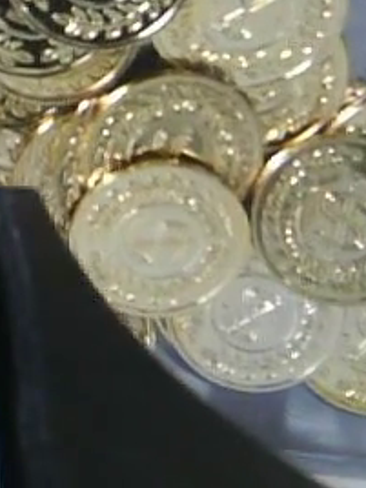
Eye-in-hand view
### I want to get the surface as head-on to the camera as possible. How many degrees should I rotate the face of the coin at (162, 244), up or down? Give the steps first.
Normal (right, down, forward): [0.13, 0.46, -0.88]
Result: Turn it up by 28 deg.

